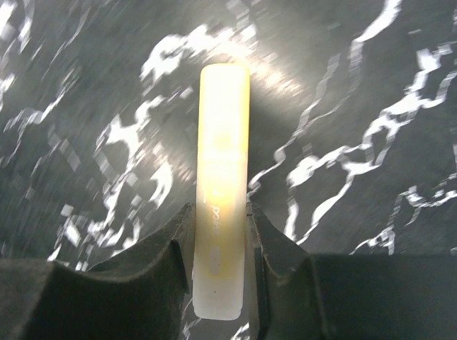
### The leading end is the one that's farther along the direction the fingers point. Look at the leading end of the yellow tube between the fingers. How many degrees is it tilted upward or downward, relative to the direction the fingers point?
Upward by 39 degrees

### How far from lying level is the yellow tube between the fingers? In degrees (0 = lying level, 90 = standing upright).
14 degrees

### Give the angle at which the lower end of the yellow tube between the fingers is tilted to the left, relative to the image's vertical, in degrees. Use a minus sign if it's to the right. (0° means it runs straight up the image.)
2

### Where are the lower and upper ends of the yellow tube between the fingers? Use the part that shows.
219,319 and 225,63

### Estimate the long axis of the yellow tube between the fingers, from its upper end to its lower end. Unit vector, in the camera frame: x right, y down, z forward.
(-0.03, 1.00, -0.02)

